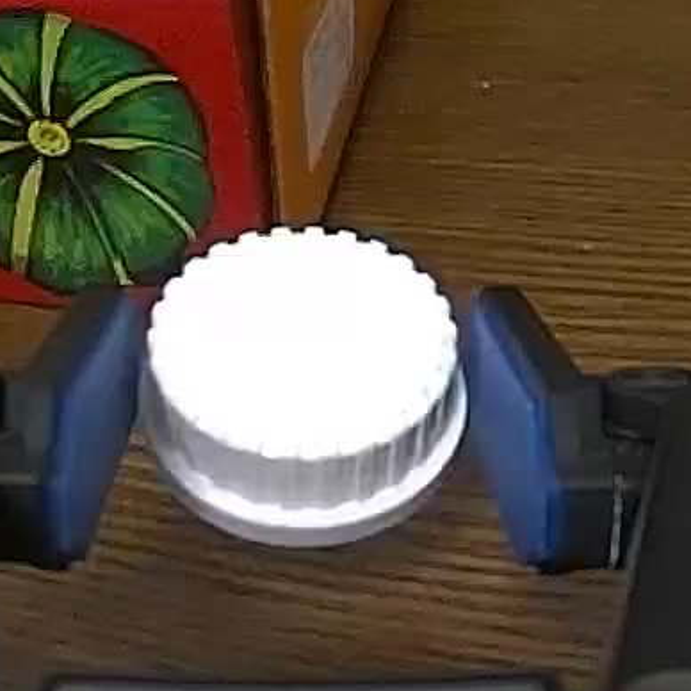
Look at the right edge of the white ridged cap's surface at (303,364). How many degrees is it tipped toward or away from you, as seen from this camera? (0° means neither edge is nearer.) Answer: 1 degree away
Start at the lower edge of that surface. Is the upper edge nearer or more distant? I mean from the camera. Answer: more distant
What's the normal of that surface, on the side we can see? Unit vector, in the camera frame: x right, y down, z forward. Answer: [0.03, -0.61, -0.80]
